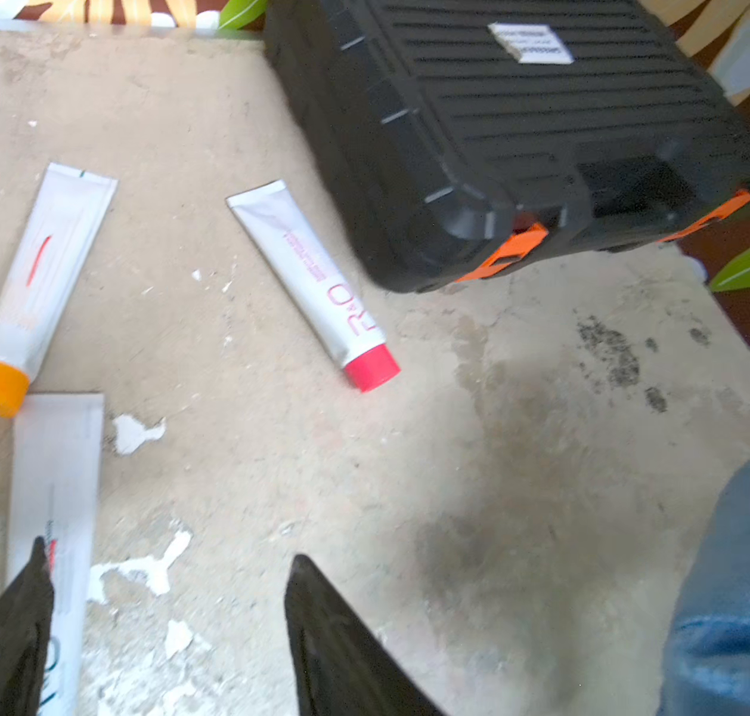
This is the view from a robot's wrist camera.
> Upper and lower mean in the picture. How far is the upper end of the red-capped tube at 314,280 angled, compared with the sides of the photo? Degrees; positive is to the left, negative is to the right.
33
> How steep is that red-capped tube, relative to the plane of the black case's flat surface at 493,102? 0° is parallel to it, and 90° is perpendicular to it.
8°.
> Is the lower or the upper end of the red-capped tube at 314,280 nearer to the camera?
The lower end.
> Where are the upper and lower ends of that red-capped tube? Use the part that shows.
249,179 and 381,385
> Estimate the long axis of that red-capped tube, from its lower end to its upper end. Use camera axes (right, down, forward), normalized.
(-0.52, -0.83, 0.19)
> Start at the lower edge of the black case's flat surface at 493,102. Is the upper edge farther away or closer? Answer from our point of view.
Farther away.
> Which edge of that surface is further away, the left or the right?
The right edge.
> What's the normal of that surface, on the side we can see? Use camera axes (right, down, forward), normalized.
(0.57, -0.36, -0.74)
